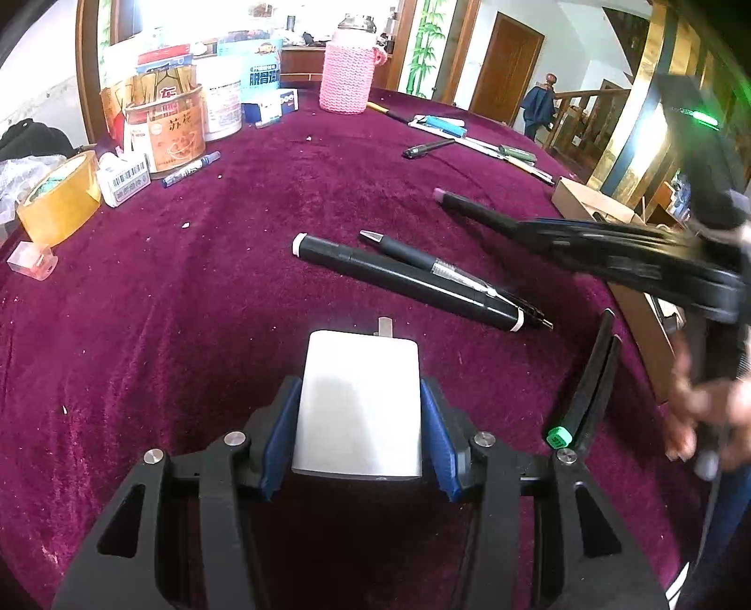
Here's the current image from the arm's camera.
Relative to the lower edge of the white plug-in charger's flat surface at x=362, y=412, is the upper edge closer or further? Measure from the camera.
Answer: Further
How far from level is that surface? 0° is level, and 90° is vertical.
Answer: 4 degrees
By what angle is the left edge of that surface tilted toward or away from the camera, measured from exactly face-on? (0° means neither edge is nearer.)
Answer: Toward by 5 degrees
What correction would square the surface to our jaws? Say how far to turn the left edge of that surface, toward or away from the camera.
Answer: Turn it away from the camera by 4 degrees
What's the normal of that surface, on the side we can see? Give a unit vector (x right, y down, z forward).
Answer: (0.13, -0.58, -0.80)
